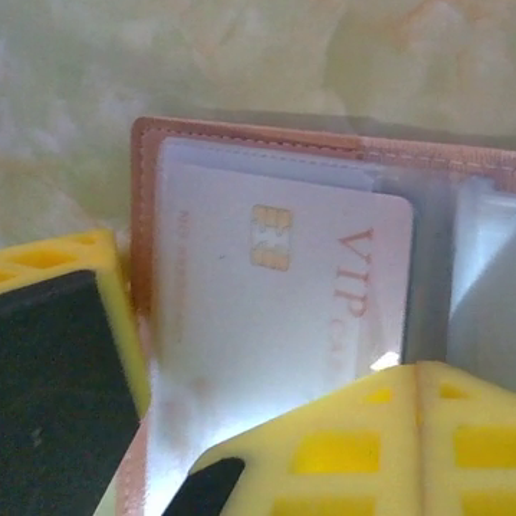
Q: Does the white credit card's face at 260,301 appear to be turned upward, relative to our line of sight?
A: Nope
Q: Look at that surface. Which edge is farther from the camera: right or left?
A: Left
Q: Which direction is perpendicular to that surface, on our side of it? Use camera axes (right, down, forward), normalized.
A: x=-0.64, y=0.19, z=-0.75
